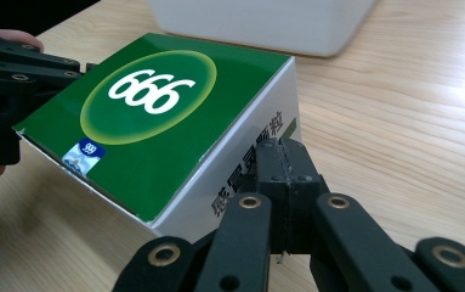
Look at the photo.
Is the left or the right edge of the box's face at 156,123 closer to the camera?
right
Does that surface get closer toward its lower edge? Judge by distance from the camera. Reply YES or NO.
YES
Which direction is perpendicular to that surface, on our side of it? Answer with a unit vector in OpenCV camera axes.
(-0.19, -0.58, -0.79)
